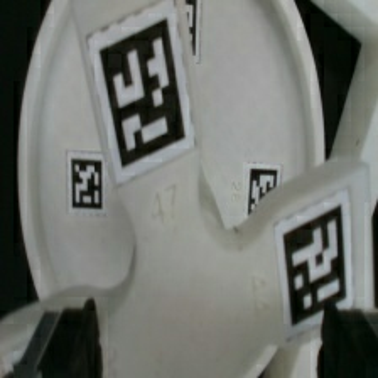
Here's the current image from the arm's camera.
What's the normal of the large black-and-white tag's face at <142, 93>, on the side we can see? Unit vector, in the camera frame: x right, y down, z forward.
[0.06, 0.26, -0.96]
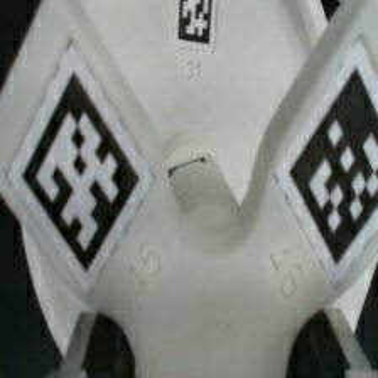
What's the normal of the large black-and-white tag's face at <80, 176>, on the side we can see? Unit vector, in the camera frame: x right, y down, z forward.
[0.03, 0.36, -0.93]
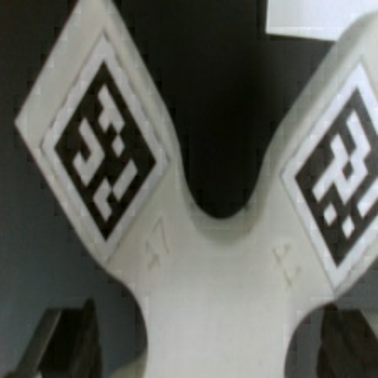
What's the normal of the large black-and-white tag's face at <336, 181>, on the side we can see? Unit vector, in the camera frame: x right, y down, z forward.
[-0.03, 0.21, -0.98]
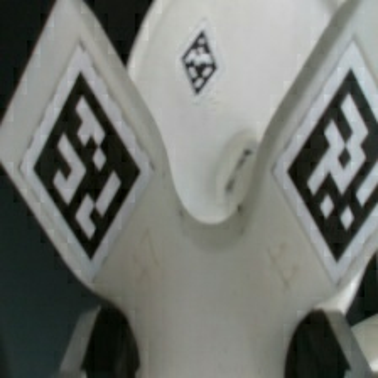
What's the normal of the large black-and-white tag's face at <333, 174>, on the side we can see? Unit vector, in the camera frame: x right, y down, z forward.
[-0.06, 0.31, -0.95]
